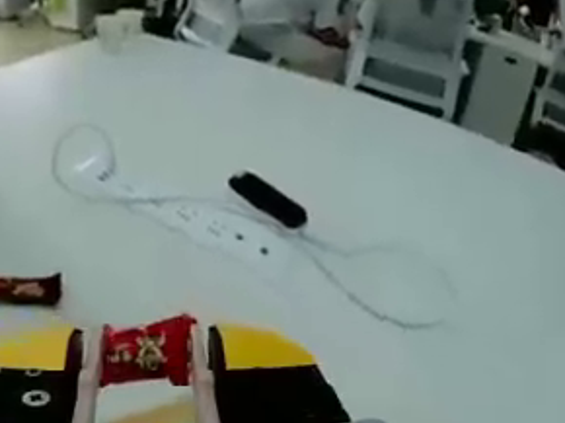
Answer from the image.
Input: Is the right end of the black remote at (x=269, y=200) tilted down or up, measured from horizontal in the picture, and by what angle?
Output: 35° down.
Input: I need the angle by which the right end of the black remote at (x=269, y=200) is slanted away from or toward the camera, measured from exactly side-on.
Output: 27° toward the camera.
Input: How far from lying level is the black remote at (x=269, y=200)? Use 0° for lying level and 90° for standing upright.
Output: 0°.
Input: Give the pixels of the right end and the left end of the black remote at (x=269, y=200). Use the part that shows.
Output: (x=305, y=225) and (x=232, y=174)
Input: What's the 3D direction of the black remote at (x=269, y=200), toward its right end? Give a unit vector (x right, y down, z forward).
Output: x=0.75, y=0.52, z=-0.42
